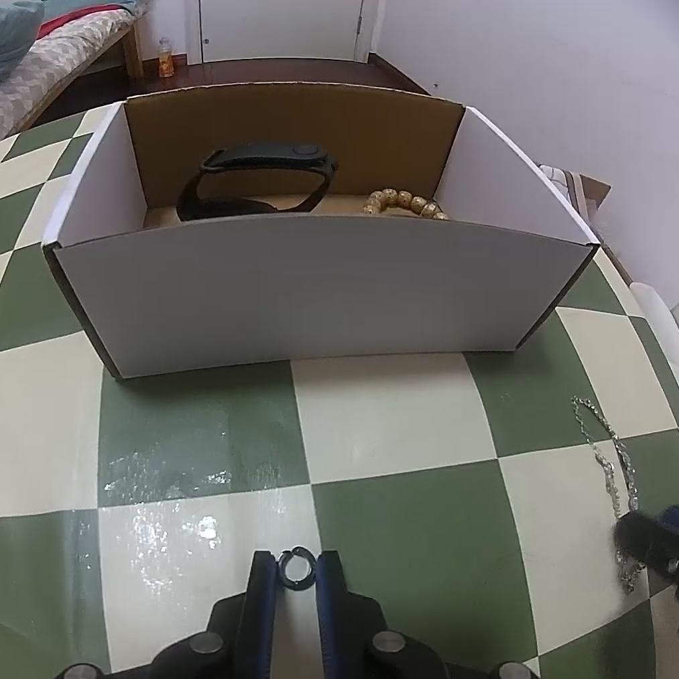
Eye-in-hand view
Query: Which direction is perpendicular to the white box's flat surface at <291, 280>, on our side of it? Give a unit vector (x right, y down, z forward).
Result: x=0.19, y=0.81, z=-0.56
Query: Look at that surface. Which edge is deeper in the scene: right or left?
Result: Right.
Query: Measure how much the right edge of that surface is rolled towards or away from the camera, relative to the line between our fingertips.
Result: 8° away.
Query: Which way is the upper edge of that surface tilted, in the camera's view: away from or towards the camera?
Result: Towards.
